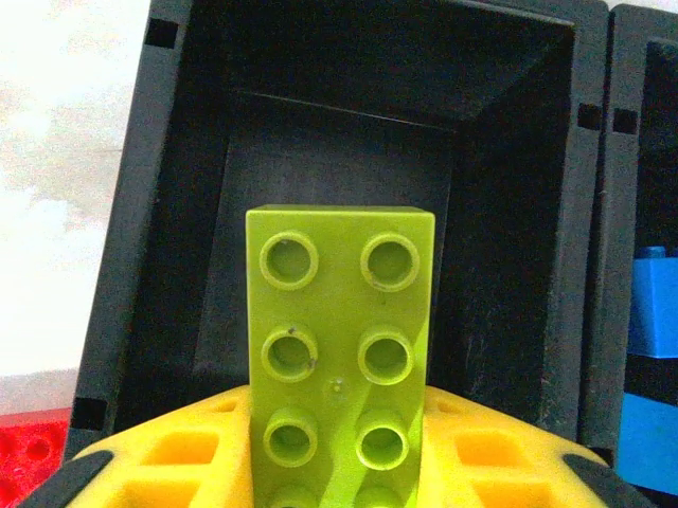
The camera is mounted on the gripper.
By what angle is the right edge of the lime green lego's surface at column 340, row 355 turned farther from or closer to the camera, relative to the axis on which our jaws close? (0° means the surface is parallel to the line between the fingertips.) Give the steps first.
Normal (right, down, forward): (0.04, 0.12, -0.99)
Line between the fingertips: (1.00, 0.01, 0.01)
Result: 2 deg farther from the camera.
